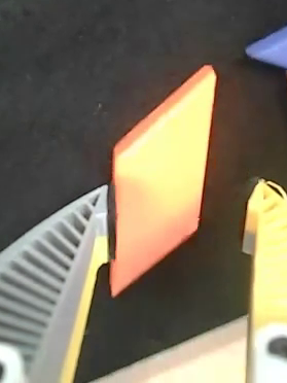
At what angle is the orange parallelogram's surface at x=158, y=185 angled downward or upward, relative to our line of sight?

34 degrees down

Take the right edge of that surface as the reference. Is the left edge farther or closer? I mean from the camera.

closer

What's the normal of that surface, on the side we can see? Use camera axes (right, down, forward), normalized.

x=0.31, y=0.54, z=-0.78

